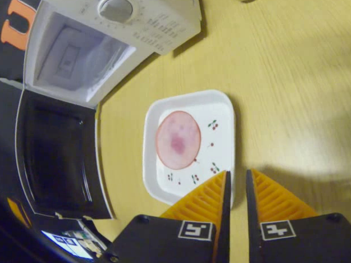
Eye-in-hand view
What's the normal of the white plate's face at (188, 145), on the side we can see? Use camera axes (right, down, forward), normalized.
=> x=-0.71, y=-0.09, z=-0.70
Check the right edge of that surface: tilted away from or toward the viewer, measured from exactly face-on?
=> Toward
